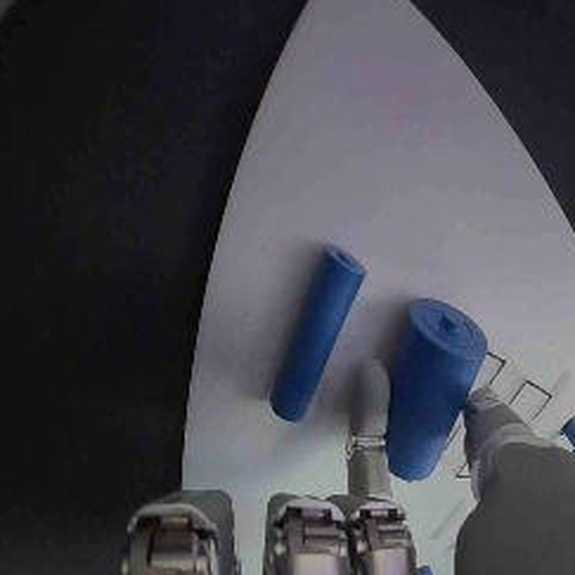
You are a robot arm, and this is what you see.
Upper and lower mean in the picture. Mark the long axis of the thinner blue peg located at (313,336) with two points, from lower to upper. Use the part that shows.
(283,420) and (347,254)
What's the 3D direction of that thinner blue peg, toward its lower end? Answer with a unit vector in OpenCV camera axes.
x=-0.37, y=0.86, z=0.34
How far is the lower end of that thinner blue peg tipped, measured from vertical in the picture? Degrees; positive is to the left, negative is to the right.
21
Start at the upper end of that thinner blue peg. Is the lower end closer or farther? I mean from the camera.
Farther
